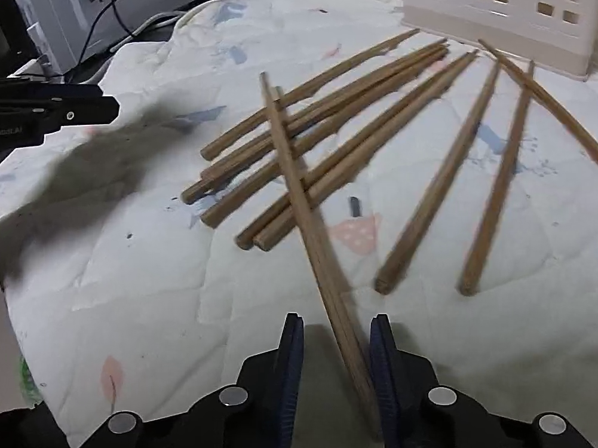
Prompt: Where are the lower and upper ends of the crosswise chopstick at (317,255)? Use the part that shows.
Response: (380,434) and (259,74)

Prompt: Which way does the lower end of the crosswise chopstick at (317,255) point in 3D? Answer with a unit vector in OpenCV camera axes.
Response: [0.22, 0.71, -0.67]

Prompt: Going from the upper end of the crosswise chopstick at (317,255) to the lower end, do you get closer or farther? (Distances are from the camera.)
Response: closer

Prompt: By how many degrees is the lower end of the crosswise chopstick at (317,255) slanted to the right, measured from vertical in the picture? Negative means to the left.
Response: 18

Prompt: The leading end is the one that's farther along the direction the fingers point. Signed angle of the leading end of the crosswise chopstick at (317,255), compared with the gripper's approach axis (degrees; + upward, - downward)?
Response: 34

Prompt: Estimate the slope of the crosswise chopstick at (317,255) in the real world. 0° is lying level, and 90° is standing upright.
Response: 0°

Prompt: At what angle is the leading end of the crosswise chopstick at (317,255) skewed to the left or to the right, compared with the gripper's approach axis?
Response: left by 20°

